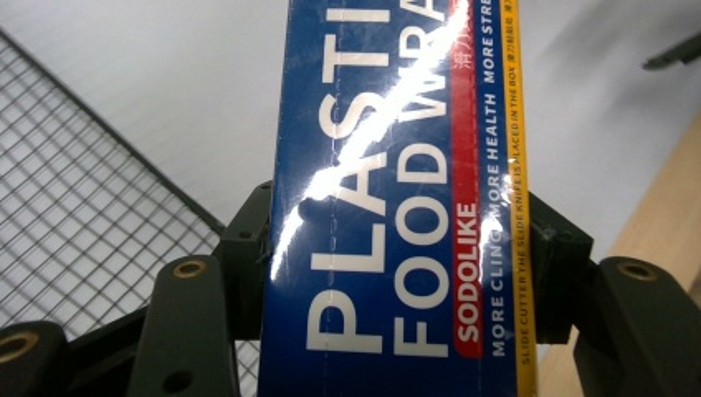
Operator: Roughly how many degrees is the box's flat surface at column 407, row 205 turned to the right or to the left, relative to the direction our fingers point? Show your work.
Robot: Normal (right, down, forward): x=-0.03, y=-0.20, z=-0.98
Fingers: x=0.00, y=-0.32, z=0.95
Result: Left by 2°
